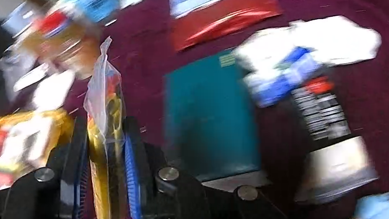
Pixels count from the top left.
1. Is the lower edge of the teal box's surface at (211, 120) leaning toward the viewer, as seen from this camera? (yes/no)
Yes.
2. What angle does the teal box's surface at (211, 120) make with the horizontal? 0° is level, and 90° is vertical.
1 degree.
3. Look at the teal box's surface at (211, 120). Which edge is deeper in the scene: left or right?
Left.
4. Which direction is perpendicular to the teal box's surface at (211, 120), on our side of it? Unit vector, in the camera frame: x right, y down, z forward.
[-0.40, -0.50, -0.77]
